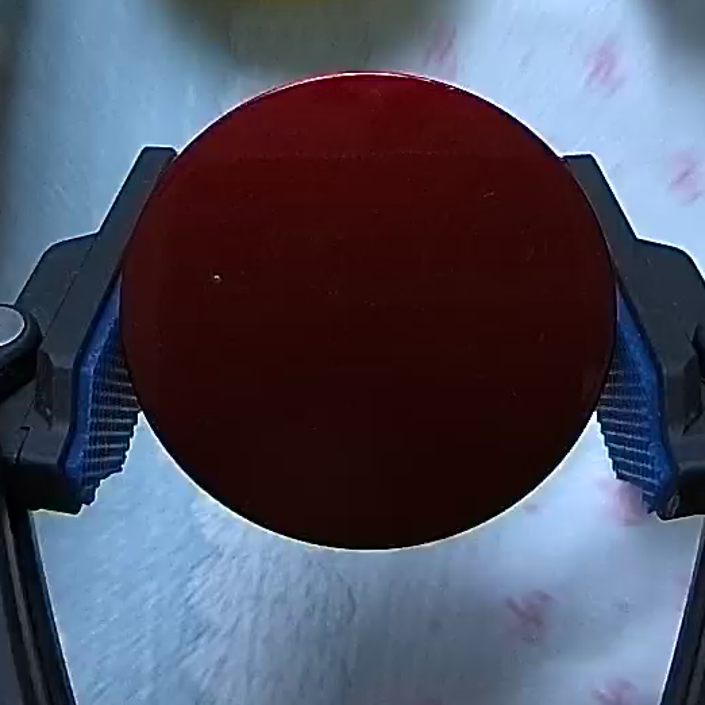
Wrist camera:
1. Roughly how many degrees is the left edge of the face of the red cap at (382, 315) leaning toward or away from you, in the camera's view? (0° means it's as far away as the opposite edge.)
6 degrees toward me
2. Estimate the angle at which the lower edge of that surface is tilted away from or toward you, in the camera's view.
9 degrees away from me
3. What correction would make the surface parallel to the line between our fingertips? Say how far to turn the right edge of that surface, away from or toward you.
Turn it 4 degrees toward me
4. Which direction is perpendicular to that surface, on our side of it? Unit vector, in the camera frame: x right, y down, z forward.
[0.06, 0.21, -0.98]
